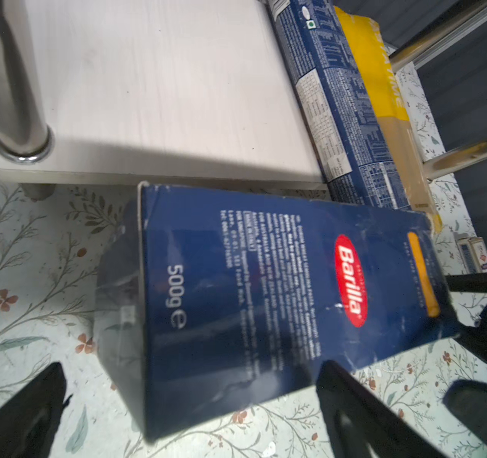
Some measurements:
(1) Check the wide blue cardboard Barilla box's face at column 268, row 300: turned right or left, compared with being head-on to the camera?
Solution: Right
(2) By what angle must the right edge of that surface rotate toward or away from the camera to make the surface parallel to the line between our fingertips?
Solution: Turn it 24° toward the camera
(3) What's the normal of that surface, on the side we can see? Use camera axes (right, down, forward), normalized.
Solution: x=0.58, y=-0.24, z=-0.78
